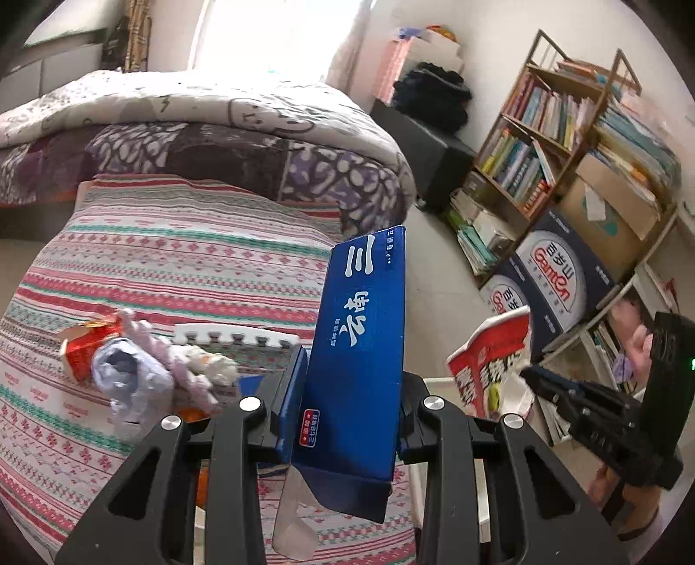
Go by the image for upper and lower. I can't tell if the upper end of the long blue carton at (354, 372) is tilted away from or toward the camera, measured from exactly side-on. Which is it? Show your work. Ends: upper (369, 222); lower (335, 518)
Axis, lower to upper (right, down, forward): x=0.11, y=-0.83, z=0.55
Result: away
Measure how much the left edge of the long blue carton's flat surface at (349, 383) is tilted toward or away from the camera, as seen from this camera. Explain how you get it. Normal (right, down, forward): x=-0.43, y=-0.53, z=-0.72
Result: away by 26 degrees
